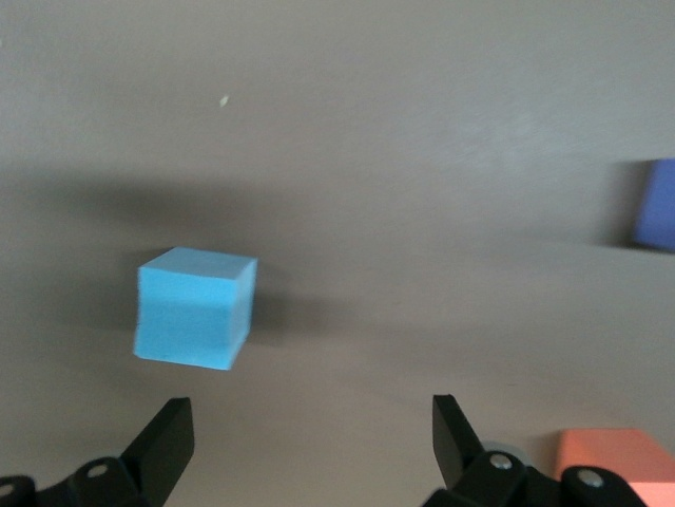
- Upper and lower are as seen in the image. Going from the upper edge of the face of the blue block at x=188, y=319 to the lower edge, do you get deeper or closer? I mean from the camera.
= deeper
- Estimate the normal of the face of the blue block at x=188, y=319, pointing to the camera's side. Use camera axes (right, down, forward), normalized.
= x=0.05, y=0.22, z=-0.97
